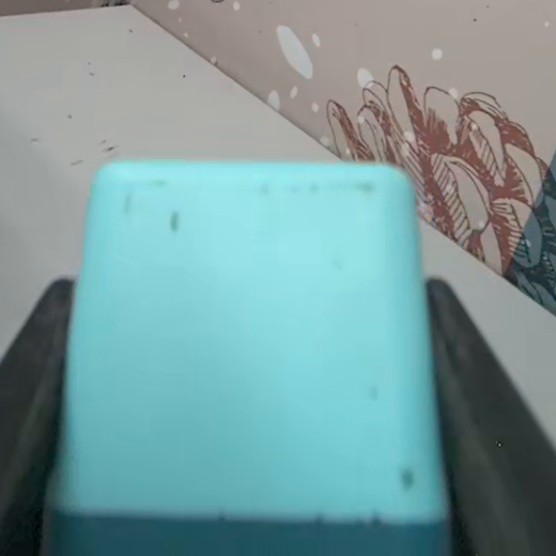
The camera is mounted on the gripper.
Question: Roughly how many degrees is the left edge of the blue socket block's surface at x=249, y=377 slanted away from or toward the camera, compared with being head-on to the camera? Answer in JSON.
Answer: {"direction": "away", "degrees": 2}

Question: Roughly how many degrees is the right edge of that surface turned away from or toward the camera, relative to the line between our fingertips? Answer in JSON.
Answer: {"direction": "toward", "degrees": 3}

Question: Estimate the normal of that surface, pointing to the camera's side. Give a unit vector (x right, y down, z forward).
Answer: x=0.00, y=-0.11, z=-0.99

